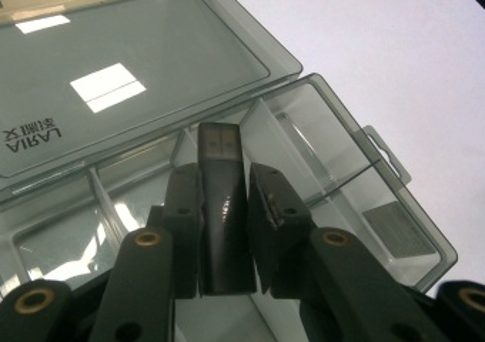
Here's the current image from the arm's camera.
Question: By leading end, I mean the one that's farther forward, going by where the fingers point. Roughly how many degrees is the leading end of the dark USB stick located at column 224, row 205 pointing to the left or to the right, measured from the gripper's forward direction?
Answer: to the right by 2 degrees

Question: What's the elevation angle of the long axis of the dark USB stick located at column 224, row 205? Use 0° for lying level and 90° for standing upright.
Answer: 14 degrees

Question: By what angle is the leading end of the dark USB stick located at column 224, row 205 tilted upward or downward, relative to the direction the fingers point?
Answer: upward by 36 degrees

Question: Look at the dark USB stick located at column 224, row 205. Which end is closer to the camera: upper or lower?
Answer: the lower end

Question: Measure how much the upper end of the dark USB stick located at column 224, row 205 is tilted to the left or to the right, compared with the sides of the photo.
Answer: to the left by 2 degrees

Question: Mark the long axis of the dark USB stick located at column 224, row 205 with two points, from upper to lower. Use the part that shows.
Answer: column 221, row 122 and column 227, row 294

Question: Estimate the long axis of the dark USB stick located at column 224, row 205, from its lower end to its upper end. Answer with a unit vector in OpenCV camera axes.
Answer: (-0.06, -0.81, 0.59)

